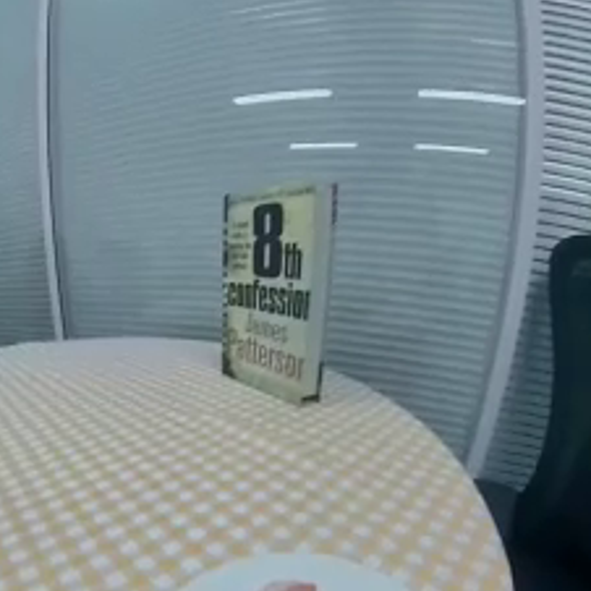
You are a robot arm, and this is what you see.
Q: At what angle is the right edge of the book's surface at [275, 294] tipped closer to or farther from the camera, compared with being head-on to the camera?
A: Closer by 48°
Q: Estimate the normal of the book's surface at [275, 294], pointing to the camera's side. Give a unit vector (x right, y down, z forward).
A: x=-0.71, y=0.02, z=-0.70
